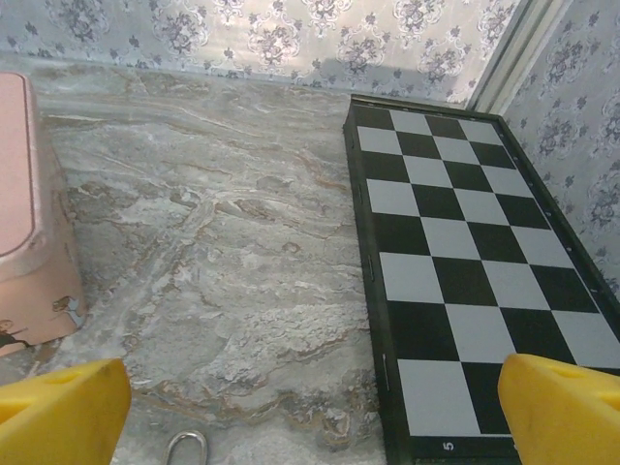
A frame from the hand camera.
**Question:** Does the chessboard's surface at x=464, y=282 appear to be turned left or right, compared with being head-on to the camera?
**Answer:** Right

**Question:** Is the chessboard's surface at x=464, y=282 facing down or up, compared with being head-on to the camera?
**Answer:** Up

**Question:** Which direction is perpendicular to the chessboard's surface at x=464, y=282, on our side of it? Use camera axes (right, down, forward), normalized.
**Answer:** (0.15, -0.65, -0.74)

